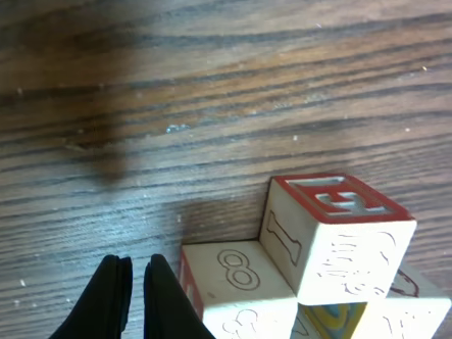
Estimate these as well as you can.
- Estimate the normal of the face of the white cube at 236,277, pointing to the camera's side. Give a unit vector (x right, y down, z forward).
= x=0.08, y=-0.91, z=-0.41
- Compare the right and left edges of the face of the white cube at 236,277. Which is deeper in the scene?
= right
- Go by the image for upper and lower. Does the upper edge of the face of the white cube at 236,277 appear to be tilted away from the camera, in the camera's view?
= yes
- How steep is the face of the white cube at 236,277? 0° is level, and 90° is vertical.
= 89°
